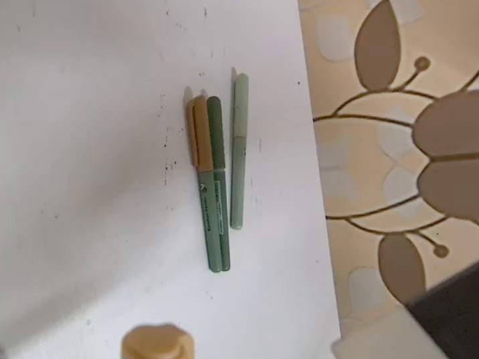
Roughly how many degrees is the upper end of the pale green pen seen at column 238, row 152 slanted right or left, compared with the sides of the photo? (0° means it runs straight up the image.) right by 2 degrees
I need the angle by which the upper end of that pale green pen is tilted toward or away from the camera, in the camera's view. away by 13 degrees
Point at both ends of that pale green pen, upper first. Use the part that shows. column 241, row 74 and column 236, row 229
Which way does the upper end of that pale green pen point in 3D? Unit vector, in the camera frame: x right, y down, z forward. (0.04, -0.98, 0.17)
